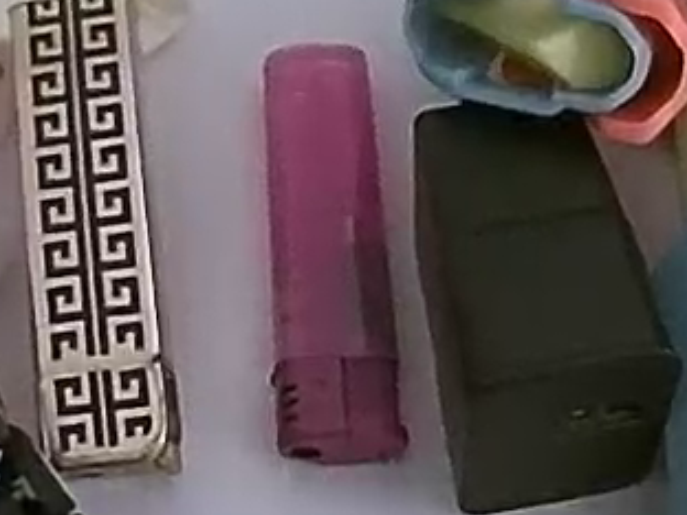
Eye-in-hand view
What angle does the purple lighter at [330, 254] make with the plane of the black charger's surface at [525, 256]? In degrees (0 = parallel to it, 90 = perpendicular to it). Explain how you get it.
Ends: upper [313, 43]; lower [347, 466]
Axis, lower to upper (right, down, forward): (-0.07, -0.85, 0.52)
Other normal: (-0.07, -0.57, -0.82)
Result: 4 degrees
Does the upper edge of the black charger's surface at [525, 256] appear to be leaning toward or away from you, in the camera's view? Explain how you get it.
Normal (right, down, forward): (-0.07, -0.57, -0.82)
Result: away
